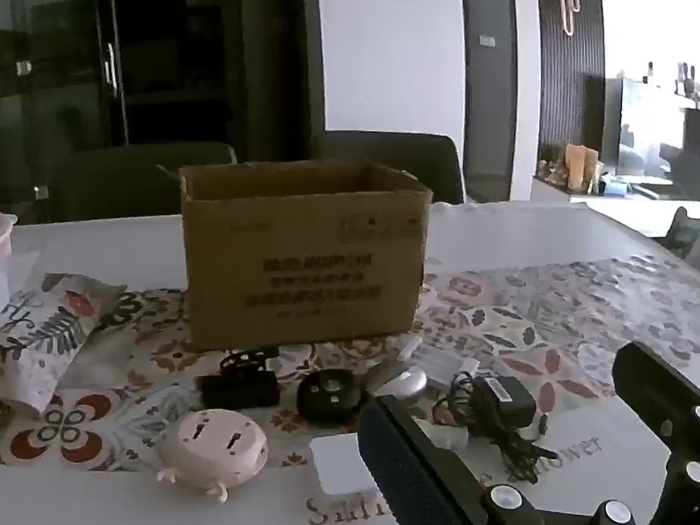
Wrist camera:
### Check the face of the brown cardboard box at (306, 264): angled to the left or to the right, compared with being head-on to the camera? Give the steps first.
Normal (right, down, forward): x=0.30, y=0.41, z=-0.86
Result: to the right

